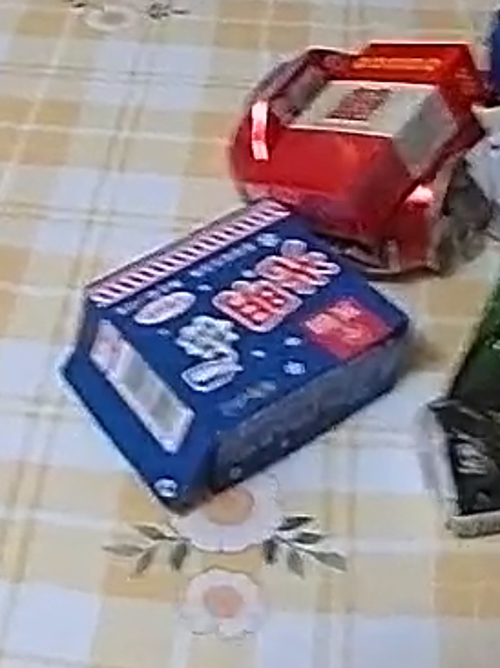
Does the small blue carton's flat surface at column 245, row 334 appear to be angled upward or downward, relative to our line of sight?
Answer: Up.
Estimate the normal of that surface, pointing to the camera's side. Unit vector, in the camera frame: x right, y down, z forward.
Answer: (0.02, -0.66, -0.75)
